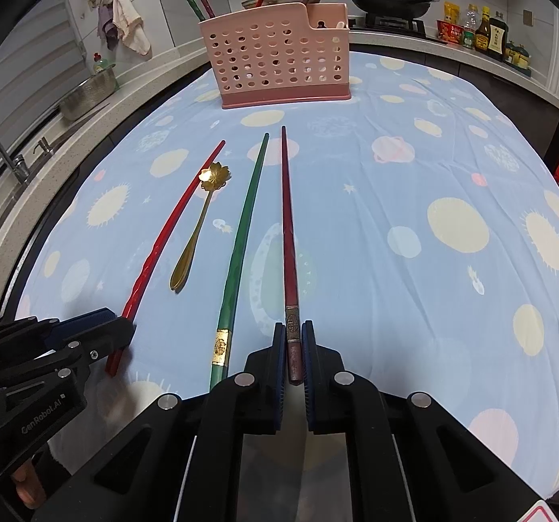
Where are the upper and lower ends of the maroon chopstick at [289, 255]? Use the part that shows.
[283, 126] and [296, 385]

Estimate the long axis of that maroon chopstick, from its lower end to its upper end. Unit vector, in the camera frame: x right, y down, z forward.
(-0.02, -0.83, 0.55)

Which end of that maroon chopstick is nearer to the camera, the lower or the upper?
Lower

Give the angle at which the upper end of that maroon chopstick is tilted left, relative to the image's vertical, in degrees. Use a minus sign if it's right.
3

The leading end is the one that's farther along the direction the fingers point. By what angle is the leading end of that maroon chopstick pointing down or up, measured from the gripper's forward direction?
Up by 44 degrees

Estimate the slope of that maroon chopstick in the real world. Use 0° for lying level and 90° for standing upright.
1 degree

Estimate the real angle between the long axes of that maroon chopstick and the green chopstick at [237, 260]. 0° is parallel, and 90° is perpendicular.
6 degrees

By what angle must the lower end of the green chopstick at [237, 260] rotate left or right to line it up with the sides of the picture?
Turn it right by 11 degrees

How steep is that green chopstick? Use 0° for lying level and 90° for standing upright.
1 degree

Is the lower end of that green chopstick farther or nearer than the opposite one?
Nearer

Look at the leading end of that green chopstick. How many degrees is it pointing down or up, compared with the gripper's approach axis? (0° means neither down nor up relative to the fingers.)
Up by 44 degrees

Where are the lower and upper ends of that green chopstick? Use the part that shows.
[217, 390] and [268, 133]

